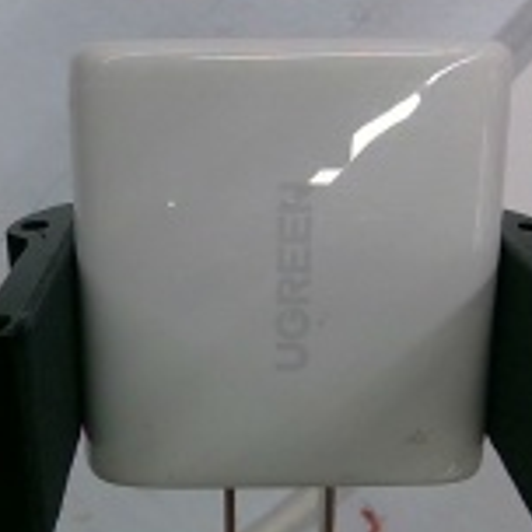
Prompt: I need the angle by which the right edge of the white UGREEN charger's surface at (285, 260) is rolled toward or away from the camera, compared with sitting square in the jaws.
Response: 0 degrees.

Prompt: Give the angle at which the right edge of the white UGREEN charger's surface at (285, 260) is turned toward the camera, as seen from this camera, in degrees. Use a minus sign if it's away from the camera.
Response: -5

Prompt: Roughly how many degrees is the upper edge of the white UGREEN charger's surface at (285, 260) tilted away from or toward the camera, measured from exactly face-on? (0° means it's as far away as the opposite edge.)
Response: Toward the camera by 14 degrees.

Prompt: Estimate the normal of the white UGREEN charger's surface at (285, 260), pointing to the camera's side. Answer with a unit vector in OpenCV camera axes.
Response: (0.07, 0.25, -0.97)

